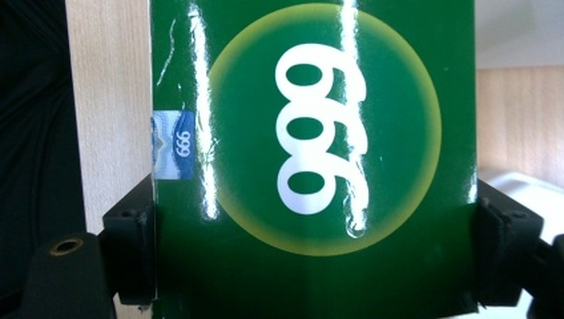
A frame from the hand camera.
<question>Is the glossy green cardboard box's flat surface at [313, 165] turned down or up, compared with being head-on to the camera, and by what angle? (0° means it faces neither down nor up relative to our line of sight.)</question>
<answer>down by 4 degrees</answer>
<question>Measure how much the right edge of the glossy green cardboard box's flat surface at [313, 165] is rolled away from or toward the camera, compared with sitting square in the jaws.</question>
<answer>away by 1 degree</answer>
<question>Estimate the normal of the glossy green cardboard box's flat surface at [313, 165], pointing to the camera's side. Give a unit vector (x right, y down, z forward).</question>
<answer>[0.02, 0.05, -1.00]</answer>
